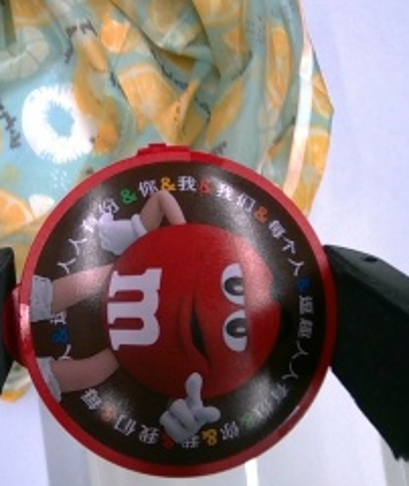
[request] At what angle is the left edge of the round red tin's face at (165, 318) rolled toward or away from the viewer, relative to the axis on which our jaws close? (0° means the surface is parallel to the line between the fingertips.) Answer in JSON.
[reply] {"direction": "toward", "degrees": 1}
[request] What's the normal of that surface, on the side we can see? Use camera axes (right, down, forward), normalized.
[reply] x=0.20, y=-0.01, z=-0.98
